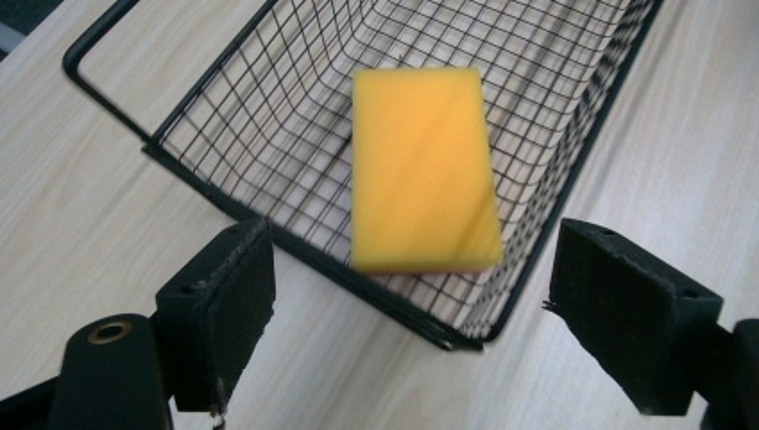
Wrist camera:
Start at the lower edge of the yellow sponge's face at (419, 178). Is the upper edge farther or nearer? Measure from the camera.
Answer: Farther
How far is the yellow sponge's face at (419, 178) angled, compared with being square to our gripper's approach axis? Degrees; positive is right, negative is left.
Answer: -2
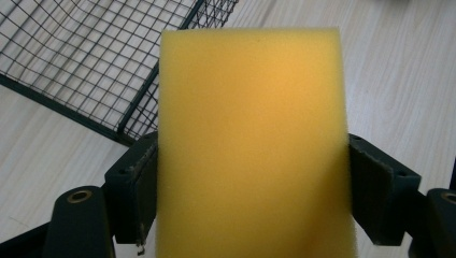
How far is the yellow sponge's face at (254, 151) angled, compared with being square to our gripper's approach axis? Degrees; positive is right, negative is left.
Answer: 0
